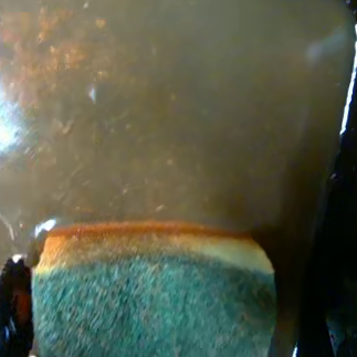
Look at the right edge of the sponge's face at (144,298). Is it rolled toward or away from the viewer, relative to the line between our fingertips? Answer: Away from the viewer.
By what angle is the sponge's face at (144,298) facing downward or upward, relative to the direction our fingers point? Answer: Upward by 26°.
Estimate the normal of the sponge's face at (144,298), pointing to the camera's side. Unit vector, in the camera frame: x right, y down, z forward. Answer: [0.14, 0.06, -0.99]
